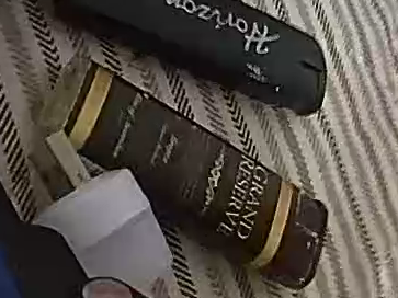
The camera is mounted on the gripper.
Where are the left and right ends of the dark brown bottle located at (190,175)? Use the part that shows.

(55,83) and (320,268)

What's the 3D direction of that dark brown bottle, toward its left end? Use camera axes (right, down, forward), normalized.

(-0.76, -0.52, -0.39)

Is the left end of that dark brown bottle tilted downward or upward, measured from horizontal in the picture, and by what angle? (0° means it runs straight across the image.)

upward by 35°

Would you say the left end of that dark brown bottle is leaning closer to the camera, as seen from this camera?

yes

